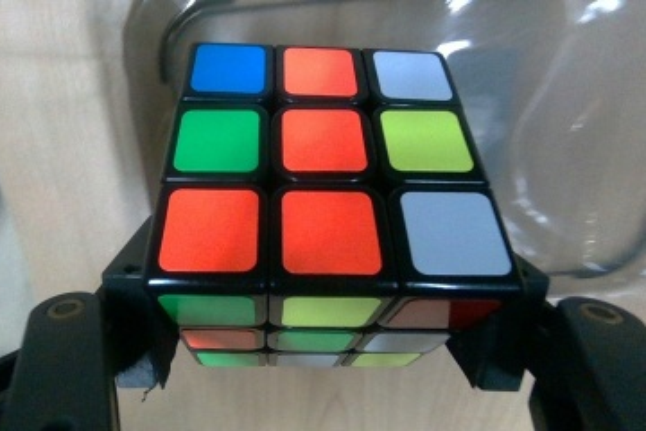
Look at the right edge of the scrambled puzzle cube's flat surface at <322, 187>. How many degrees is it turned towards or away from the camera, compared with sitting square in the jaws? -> 0 degrees
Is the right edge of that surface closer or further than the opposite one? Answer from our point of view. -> further
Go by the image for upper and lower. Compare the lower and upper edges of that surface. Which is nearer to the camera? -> the lower edge
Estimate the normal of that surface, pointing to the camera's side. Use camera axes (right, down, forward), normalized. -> (0.14, -0.48, -0.87)
